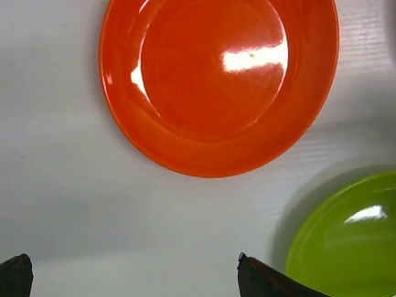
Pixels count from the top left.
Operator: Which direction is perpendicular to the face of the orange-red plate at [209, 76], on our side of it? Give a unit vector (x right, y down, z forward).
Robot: (0.11, 0.15, -0.98)
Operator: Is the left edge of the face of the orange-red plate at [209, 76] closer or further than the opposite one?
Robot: closer
